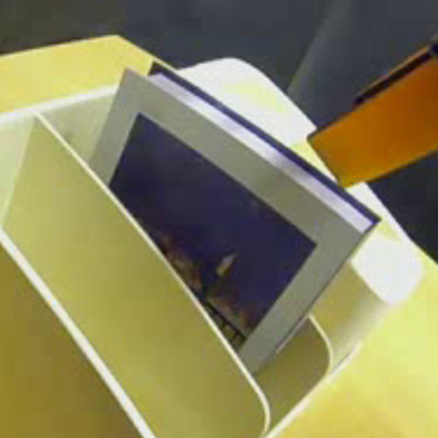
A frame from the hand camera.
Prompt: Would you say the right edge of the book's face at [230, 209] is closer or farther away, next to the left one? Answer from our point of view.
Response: closer

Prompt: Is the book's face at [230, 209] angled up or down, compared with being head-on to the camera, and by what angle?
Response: down by 16°

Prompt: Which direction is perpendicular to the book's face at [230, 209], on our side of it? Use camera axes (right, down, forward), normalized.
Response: x=-0.54, y=0.25, z=-0.81

